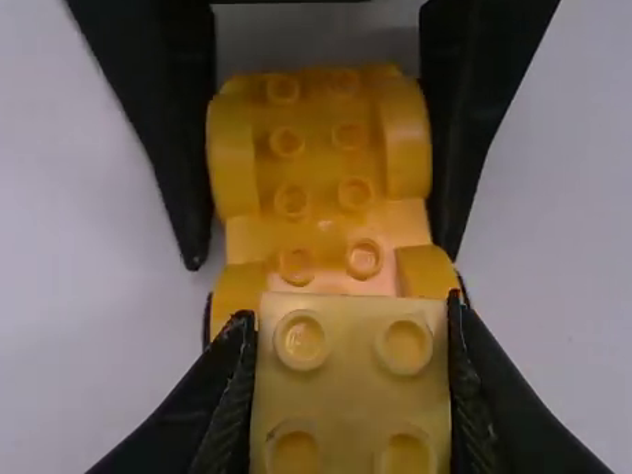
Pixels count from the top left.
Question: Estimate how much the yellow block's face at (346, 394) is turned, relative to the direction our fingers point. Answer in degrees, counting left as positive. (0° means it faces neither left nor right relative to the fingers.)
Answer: 2

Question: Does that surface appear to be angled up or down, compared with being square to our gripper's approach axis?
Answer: up

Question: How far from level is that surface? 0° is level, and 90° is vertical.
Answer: 7°

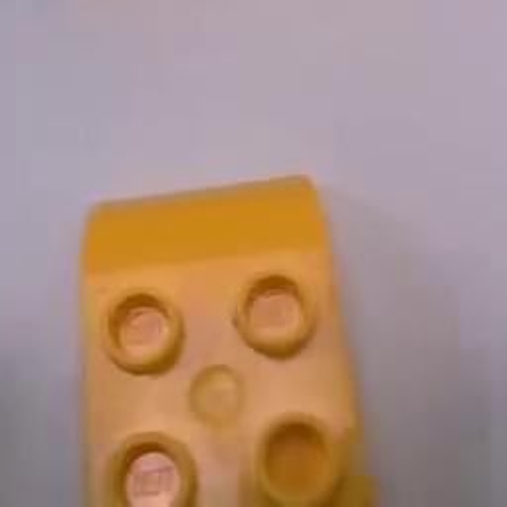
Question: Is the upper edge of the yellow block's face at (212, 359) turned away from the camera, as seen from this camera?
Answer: yes

